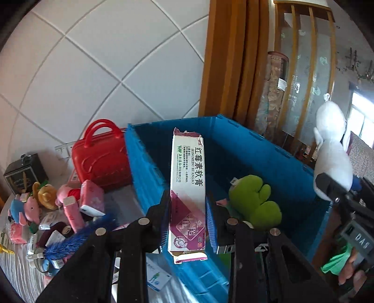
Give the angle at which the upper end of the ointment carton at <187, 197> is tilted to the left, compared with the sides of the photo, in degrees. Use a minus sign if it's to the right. -1
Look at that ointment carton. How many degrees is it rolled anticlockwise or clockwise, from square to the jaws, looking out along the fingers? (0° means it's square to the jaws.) 1 deg clockwise
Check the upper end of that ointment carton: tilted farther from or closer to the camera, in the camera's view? farther from the camera
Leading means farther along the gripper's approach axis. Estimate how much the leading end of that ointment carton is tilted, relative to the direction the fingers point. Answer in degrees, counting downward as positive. -51
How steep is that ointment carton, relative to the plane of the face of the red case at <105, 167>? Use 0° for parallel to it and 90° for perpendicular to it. 41 deg
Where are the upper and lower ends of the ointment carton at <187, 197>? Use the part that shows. <188, 128> and <186, 264>
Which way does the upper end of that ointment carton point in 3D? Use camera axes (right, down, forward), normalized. [0.02, -0.90, 0.44]
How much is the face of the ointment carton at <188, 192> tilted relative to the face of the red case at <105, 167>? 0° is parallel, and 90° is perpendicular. 59 deg
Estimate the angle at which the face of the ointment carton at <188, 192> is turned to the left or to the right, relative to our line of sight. 9 deg to the right
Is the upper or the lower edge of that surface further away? the upper edge
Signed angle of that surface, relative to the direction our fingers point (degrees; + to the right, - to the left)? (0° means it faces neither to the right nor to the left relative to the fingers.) 10
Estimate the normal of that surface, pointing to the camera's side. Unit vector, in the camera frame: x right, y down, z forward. [0.15, -0.43, -0.89]
